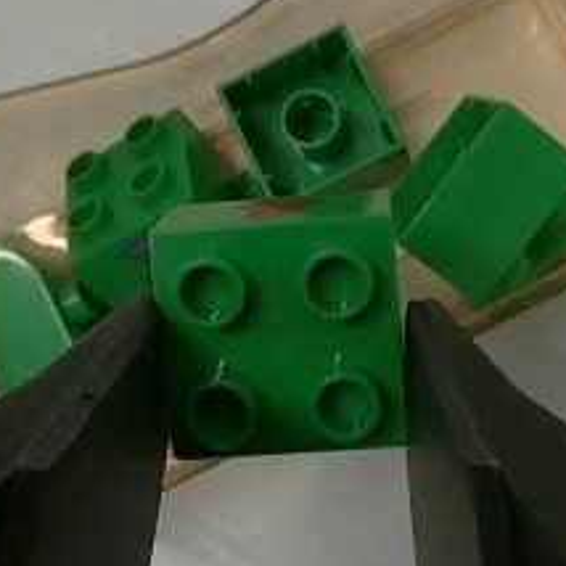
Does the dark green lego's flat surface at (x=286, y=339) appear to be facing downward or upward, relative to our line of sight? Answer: Downward
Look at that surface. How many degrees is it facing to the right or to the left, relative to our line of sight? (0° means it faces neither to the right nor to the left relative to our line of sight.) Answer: 3 degrees to the left
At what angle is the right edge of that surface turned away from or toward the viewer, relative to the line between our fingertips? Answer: 1 degree toward the viewer
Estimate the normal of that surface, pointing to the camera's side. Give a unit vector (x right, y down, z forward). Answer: [-0.06, 0.12, -0.99]
